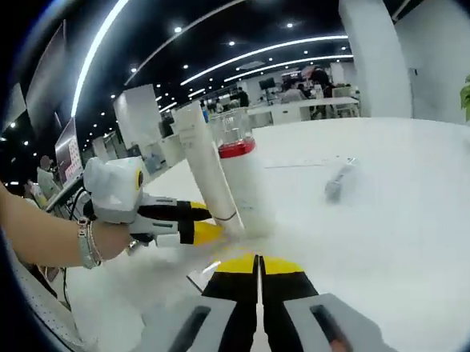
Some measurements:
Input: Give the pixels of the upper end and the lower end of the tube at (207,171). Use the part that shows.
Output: (186,104) and (233,237)
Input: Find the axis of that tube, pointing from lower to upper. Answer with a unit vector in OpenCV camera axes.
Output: [-0.27, -0.90, -0.35]
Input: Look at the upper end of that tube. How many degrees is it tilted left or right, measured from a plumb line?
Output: 1 degree right
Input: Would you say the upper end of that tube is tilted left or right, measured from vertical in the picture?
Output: left
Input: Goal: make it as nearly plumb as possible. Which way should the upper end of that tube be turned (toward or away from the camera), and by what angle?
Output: turn it 2 degrees toward the camera
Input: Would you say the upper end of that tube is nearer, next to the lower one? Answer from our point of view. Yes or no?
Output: yes
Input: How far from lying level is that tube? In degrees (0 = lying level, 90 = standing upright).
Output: 87 degrees
